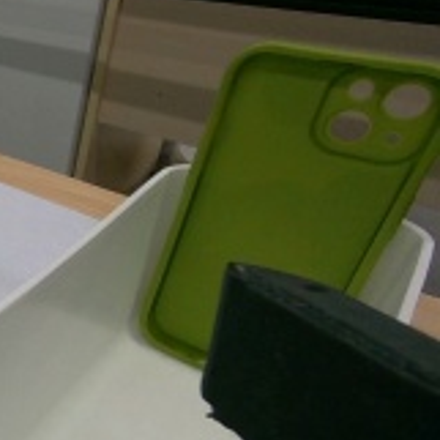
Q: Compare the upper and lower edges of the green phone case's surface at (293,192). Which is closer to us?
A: the upper edge
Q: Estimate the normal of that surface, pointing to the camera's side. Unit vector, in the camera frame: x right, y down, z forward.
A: (-0.19, 0.31, -0.93)
